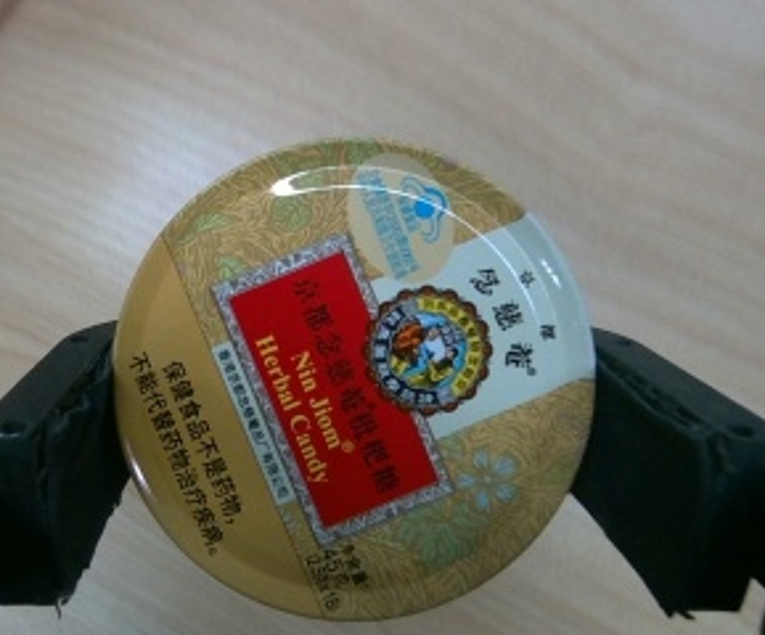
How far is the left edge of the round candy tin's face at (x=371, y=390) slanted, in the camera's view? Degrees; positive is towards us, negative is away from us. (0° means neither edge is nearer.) 7
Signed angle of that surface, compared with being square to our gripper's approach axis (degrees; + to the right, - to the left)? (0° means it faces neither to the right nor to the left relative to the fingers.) -2
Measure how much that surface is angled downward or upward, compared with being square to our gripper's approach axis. upward by 16 degrees
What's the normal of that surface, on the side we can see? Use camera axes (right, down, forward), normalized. x=0.14, y=0.03, z=-0.99
